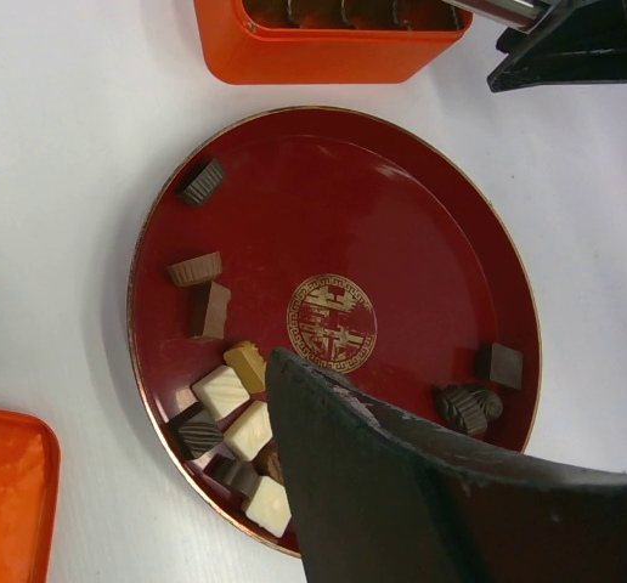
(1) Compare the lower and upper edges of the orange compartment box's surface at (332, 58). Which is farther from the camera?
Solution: the lower edge
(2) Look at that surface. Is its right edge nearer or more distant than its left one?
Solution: more distant
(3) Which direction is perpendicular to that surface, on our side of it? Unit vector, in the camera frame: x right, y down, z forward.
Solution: x=0.20, y=0.97, z=-0.13
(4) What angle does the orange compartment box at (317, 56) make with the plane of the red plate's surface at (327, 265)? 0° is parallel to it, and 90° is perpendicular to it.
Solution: 3°
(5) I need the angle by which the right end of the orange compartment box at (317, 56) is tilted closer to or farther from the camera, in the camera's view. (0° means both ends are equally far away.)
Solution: 32° farther from the camera
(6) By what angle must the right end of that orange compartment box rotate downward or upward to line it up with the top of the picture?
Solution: turn it 1° upward
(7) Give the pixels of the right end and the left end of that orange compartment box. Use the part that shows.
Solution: (460, 58) and (191, 55)
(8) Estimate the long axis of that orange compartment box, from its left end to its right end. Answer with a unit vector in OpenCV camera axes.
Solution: x=0.85, y=-0.08, z=0.51
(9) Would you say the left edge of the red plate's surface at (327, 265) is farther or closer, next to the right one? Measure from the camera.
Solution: closer
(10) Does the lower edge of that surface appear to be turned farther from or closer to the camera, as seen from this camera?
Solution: closer to the camera
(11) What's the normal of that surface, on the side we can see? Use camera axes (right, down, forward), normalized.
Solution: x=0.54, y=-0.20, z=-0.82
